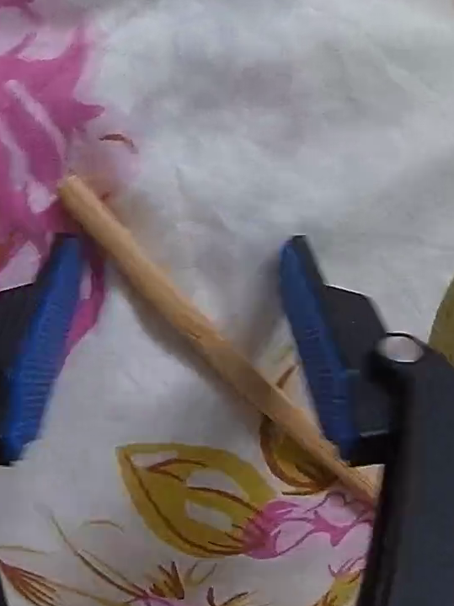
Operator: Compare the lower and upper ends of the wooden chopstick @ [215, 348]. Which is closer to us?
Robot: upper
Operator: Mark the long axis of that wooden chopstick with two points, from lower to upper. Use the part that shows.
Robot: [379, 500] and [62, 180]
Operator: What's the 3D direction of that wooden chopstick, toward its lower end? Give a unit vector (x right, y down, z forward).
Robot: x=0.65, y=0.70, z=0.30
